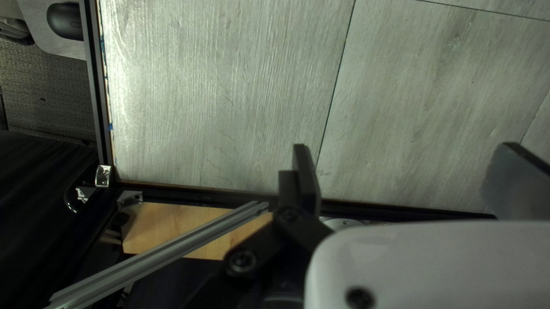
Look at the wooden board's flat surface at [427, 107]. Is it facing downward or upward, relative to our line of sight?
down
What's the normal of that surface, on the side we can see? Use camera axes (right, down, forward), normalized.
x=0.04, y=0.46, z=-0.89
